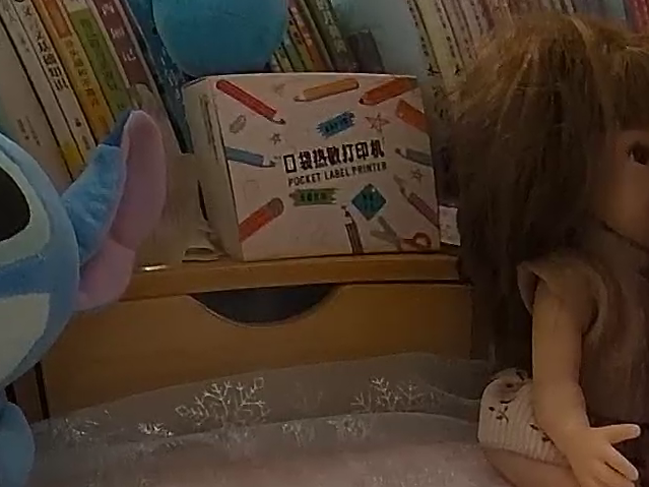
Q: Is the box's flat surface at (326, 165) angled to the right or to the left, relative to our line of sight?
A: Right.
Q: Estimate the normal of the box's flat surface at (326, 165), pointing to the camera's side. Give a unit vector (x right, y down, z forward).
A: x=0.39, y=0.06, z=-0.92
